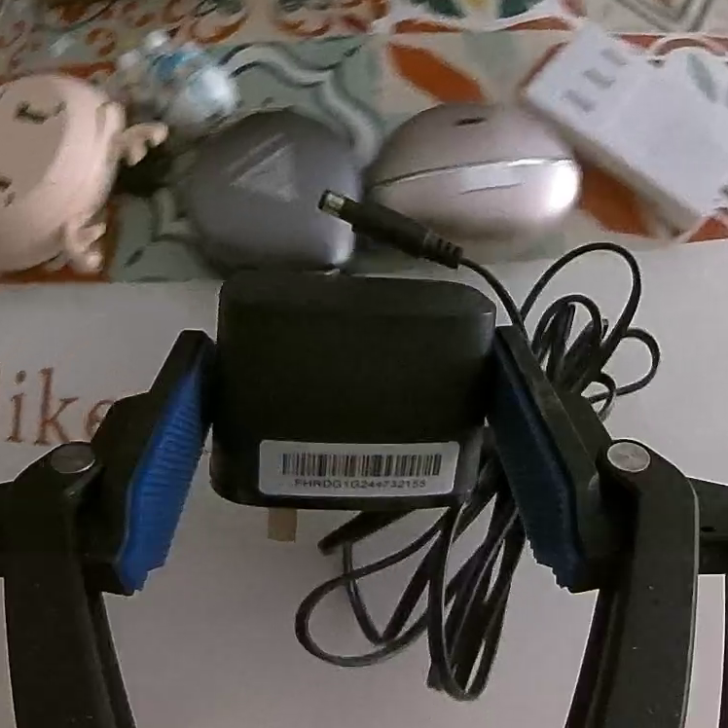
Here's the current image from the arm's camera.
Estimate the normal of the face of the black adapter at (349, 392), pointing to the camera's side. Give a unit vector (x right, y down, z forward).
x=0.08, y=0.09, z=-0.99
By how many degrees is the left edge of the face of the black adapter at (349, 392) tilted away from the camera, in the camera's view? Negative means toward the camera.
-3
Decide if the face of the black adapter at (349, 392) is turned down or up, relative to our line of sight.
Down.
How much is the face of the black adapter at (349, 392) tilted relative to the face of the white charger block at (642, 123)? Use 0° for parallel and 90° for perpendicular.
20°.
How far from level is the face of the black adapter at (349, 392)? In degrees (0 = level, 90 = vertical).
20°.
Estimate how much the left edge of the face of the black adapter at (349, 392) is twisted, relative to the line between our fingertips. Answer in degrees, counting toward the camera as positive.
3
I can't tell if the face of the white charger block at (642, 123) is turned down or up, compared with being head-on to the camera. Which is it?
Up.
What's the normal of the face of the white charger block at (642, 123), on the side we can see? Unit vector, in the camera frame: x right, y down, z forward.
x=-0.04, y=-0.23, z=-0.97
